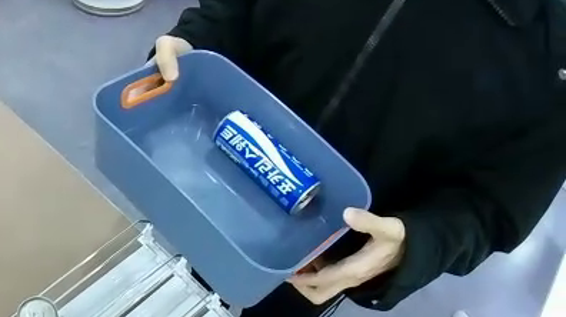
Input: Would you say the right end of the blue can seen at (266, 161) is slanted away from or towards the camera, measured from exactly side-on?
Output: Towards the camera.
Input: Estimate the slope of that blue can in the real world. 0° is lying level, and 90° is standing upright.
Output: 5°.
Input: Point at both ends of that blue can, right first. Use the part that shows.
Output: (308, 203) and (222, 120)
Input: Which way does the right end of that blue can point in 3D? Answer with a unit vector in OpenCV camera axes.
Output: x=0.70, y=0.68, z=-0.21
